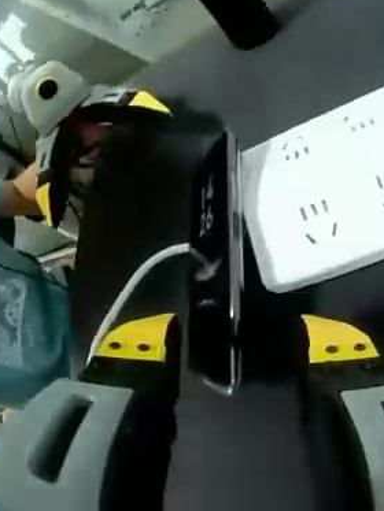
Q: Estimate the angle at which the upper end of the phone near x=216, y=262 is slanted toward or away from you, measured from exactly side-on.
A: Away from me by 15°.
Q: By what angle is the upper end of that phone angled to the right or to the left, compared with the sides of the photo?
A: To the right by 2°.
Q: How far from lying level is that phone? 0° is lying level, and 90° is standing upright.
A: 4°.
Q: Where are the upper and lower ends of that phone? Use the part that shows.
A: x=222, y=130 and x=213, y=393
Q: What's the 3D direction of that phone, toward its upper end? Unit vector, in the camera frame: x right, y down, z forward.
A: (0.07, -0.97, 0.23)
